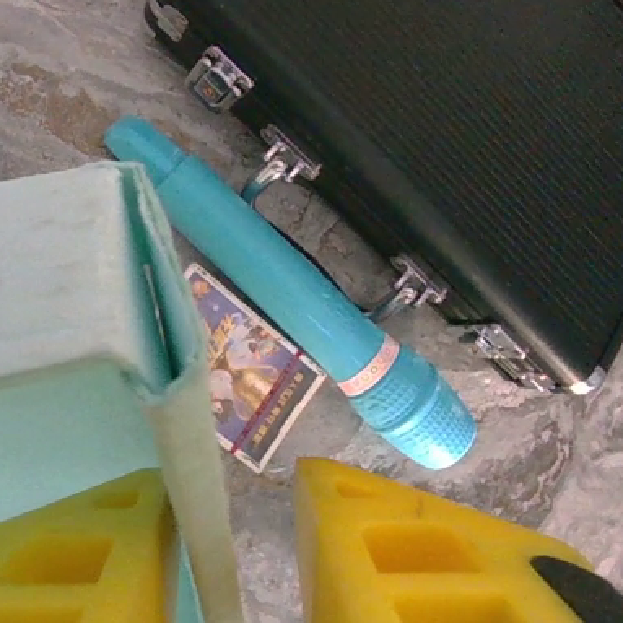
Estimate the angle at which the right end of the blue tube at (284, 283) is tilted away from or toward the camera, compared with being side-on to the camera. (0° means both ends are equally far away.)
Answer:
11 deg away
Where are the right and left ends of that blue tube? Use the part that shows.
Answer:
(461, 457) and (118, 120)
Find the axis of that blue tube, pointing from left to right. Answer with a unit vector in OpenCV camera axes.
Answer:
x=0.69, y=0.68, z=0.23
